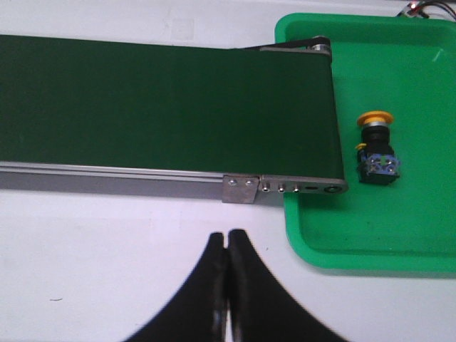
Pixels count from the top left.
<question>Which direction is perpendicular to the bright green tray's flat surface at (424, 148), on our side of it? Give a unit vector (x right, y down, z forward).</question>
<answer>(0.06, -0.41, -0.91)</answer>
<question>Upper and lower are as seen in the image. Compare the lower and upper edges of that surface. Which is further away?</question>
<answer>upper</answer>
